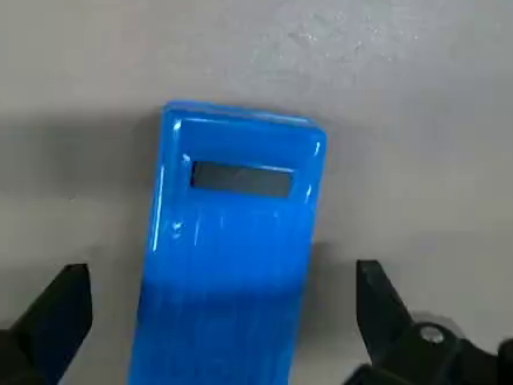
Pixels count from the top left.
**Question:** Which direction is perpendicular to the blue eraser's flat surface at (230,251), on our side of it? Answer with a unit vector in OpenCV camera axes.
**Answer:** (0.11, 0.22, -0.97)

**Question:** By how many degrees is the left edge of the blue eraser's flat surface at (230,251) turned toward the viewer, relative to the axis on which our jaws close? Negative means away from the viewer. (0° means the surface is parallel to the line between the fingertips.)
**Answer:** 6

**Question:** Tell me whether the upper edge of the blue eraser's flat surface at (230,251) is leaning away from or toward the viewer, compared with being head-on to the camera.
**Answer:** Toward the viewer

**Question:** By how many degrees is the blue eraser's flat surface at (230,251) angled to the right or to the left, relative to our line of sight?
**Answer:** 3 deg to the right

